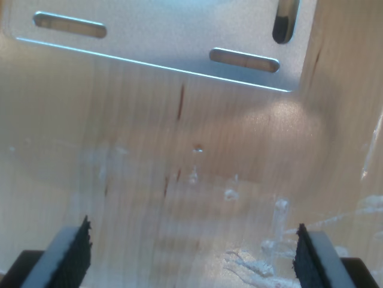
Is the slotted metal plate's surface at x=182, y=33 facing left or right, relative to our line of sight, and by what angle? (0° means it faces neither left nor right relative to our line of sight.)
Left by 2°.

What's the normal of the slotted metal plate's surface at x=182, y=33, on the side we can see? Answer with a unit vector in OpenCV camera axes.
[-0.01, 0.18, -0.98]

